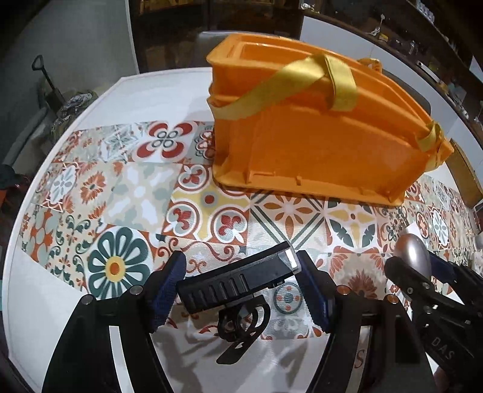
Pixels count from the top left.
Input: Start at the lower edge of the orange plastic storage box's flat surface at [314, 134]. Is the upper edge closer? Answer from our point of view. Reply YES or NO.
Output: YES
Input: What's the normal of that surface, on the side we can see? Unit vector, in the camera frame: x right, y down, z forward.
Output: [-0.07, 0.91, -0.41]
